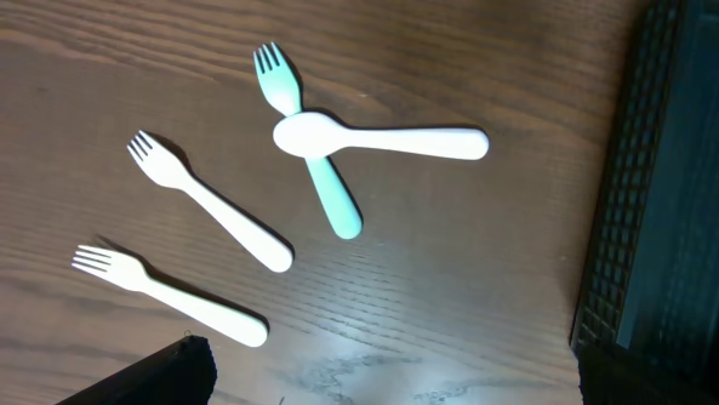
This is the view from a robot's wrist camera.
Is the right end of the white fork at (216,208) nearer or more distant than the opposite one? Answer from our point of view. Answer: nearer
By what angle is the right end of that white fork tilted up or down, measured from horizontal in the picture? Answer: down by 38 degrees
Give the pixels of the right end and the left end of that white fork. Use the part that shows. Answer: (290,266) and (130,140)
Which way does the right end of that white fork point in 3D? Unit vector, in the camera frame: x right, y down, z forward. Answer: [0.79, 0.61, -0.09]
